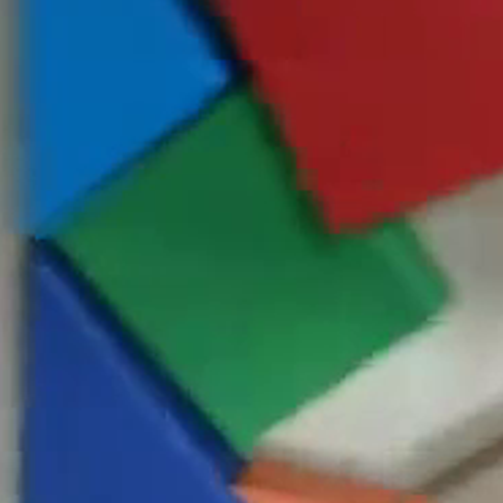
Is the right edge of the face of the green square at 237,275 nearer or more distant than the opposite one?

nearer

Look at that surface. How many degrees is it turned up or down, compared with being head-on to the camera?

19 degrees down

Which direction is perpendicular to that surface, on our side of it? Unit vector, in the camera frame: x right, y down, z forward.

x=-0.39, y=0.28, z=-0.88

